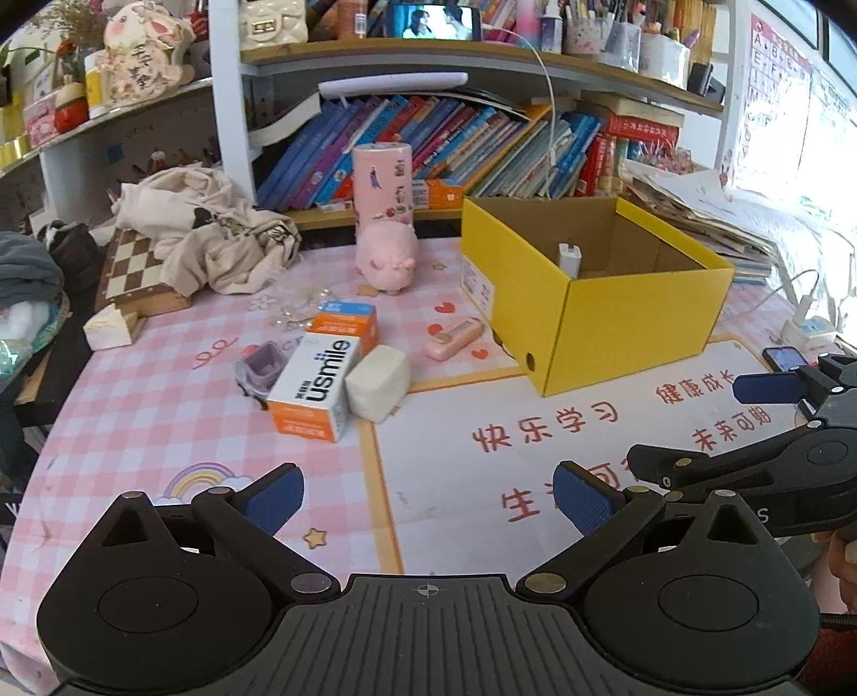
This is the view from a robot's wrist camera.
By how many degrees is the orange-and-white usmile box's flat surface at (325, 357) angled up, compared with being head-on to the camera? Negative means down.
52

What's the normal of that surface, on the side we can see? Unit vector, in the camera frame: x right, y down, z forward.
[0.03, -0.79, -0.61]

